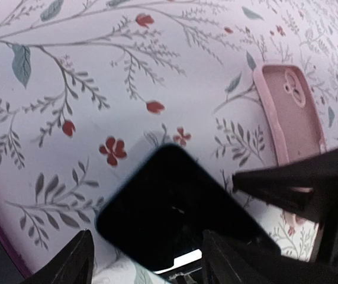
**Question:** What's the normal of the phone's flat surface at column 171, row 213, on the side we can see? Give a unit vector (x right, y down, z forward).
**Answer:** (0.30, -0.09, -0.95)

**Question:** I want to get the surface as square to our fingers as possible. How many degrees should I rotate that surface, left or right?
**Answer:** Turn it 14° left.

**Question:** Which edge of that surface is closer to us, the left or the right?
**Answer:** The left edge.

